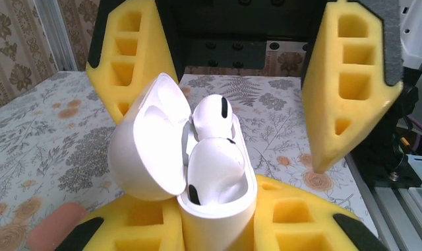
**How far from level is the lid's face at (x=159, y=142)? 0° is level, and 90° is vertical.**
57 degrees

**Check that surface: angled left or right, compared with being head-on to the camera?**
Right

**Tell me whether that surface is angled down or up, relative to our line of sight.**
Up

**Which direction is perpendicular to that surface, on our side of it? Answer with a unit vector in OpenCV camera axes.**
x=0.81, y=-0.55, z=-0.23

